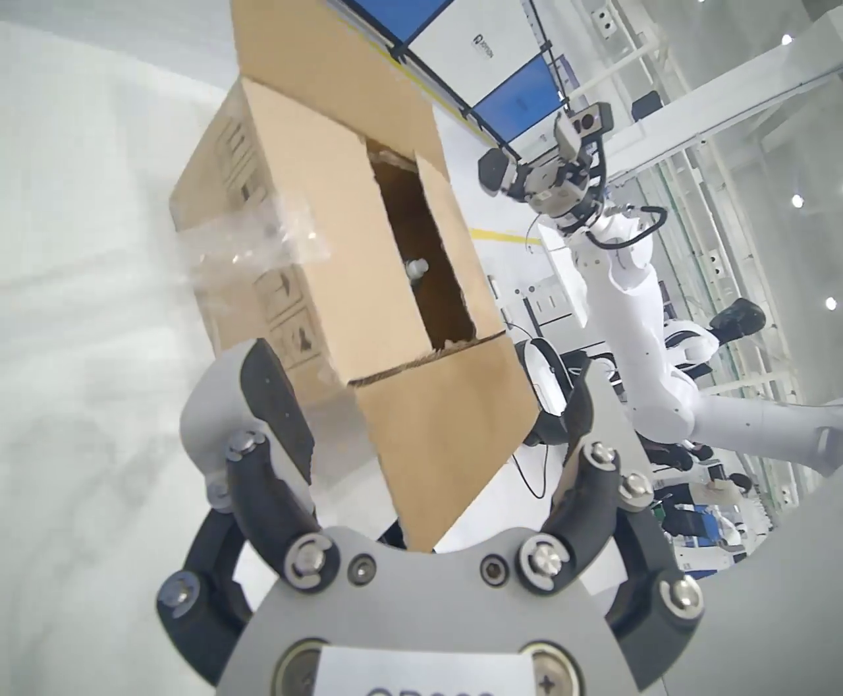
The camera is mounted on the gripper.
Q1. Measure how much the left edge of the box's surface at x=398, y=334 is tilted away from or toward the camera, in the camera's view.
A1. toward by 47°

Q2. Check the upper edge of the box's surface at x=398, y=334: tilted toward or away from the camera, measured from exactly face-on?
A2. away

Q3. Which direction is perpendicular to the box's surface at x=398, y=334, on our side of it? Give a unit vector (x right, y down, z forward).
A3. [0.74, -0.30, -0.60]

